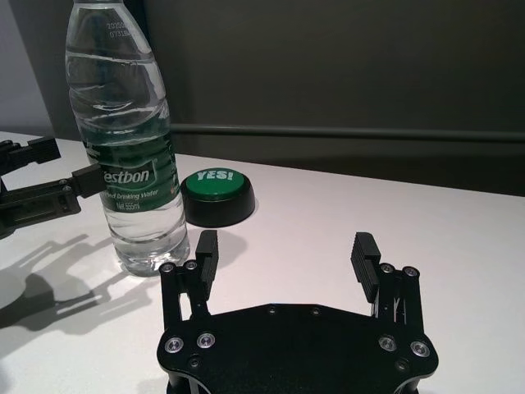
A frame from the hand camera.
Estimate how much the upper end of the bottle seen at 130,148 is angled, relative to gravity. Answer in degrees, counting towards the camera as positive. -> -1
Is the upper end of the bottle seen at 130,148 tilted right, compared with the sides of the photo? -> No
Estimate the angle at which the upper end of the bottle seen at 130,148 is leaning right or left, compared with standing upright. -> 0 deg
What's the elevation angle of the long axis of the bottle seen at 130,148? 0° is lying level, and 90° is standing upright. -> 89 deg
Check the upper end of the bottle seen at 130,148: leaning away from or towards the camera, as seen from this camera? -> Towards the camera
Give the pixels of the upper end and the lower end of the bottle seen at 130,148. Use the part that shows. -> 96,0 and 159,273
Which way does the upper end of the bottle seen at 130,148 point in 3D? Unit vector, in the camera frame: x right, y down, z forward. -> x=-0.01, y=-0.87, z=-0.50
